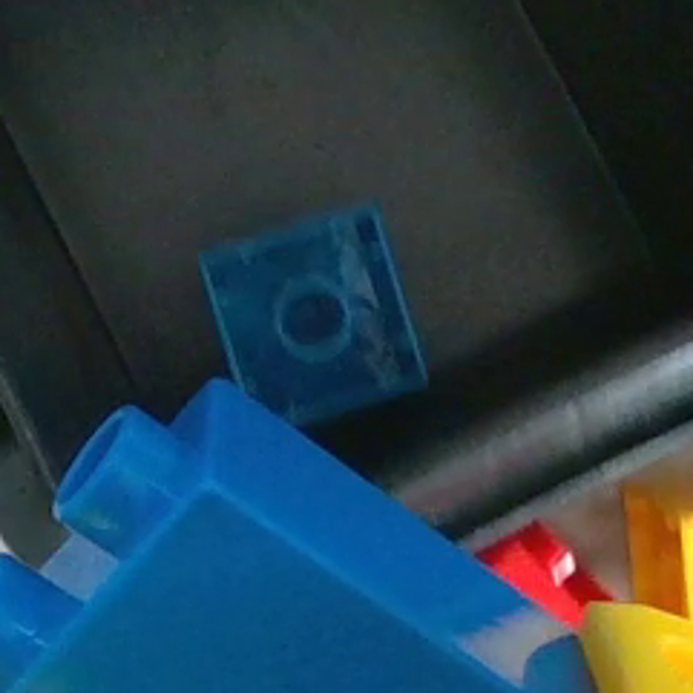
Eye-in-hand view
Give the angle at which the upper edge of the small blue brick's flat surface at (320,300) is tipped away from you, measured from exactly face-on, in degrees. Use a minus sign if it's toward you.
-2
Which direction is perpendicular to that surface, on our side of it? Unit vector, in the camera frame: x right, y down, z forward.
x=0.02, y=0.08, z=-1.00
